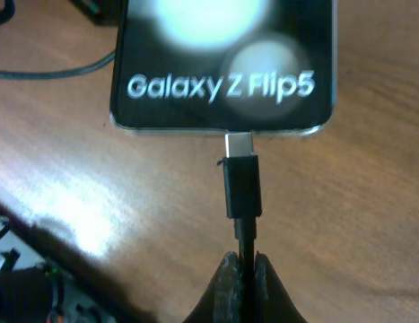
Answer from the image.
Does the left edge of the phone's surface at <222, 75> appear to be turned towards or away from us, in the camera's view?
Away
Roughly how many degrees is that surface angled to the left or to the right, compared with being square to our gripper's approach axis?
5 deg left
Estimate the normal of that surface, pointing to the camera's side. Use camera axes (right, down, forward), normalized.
x=-0.21, y=-0.04, z=-0.98
